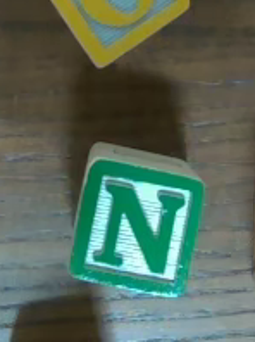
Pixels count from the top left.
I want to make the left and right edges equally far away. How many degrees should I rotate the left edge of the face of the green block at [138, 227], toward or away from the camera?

turn it 4° away from the camera

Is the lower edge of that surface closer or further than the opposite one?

further

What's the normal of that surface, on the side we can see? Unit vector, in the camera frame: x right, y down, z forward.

x=0.05, y=0.16, z=-0.99

